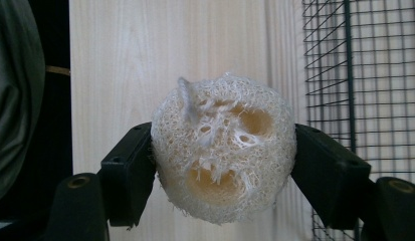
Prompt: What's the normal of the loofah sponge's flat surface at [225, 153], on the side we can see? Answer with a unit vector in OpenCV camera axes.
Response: [0.07, 0.15, -0.99]

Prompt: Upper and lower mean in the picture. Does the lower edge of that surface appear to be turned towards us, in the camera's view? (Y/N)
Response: N

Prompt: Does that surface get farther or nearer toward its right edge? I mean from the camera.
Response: Farther

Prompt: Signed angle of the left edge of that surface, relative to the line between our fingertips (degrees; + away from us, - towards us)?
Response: -2

